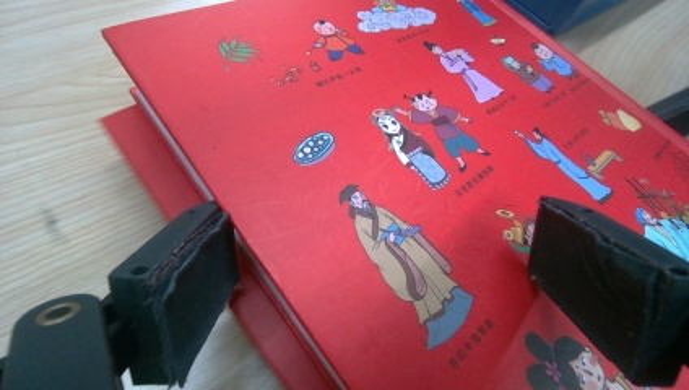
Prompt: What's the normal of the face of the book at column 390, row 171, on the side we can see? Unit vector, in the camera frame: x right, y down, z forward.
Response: x=0.21, y=-0.51, z=-0.83

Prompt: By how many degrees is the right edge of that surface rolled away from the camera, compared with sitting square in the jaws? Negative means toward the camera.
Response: 12

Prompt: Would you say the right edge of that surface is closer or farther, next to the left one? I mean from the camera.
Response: farther

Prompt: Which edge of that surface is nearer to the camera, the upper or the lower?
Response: lower

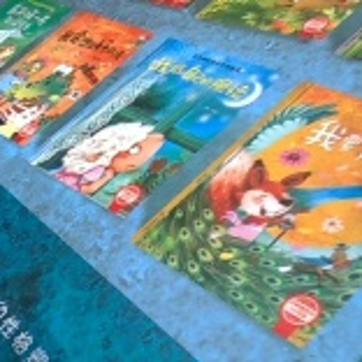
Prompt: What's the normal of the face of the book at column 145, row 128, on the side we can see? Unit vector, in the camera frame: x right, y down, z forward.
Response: x=-0.29, y=-0.68, z=-0.68

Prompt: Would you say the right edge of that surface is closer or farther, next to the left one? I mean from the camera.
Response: closer

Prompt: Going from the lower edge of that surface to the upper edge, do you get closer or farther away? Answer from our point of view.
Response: farther away

